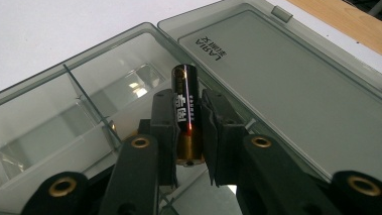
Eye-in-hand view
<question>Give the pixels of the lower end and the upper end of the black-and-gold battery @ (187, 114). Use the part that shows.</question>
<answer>(191, 165) and (184, 64)</answer>
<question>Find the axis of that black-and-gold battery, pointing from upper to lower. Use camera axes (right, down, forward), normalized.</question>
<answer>(0.07, 0.90, -0.42)</answer>
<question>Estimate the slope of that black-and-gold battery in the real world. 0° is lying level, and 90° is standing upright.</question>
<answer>4°.</answer>
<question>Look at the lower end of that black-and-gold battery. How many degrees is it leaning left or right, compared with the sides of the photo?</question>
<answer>Right by 4°.</answer>
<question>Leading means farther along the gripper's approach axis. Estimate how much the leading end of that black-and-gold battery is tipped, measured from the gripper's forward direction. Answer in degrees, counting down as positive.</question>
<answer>-44</answer>
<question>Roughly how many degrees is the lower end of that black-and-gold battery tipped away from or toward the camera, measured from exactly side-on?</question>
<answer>Toward the camera by 25°.</answer>
